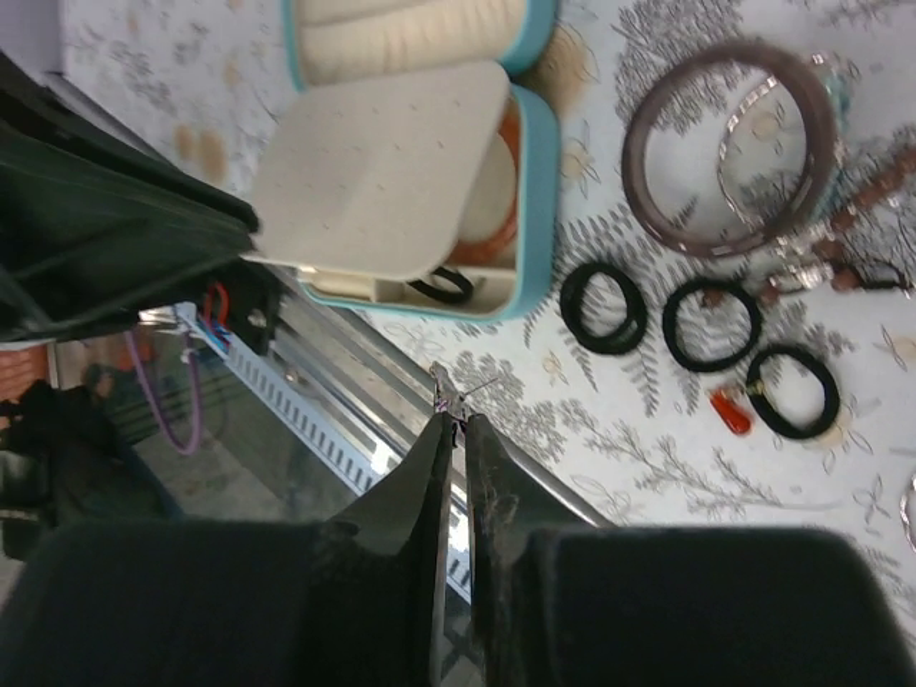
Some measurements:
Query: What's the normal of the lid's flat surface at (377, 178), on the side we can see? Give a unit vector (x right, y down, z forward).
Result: [-0.54, -0.32, -0.78]
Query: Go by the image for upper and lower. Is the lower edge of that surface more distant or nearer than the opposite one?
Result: Nearer.
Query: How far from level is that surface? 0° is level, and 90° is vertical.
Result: 35 deg.
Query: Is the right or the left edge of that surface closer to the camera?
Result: The right edge.
